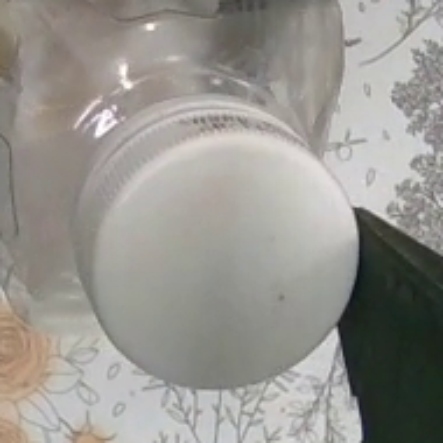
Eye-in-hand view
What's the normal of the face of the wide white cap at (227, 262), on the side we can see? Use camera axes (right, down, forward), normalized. (0.24, 0.38, -0.89)
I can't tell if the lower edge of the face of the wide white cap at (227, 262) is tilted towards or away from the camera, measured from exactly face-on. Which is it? away
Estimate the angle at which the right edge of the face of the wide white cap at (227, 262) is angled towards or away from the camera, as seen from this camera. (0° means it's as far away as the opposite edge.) away by 16°
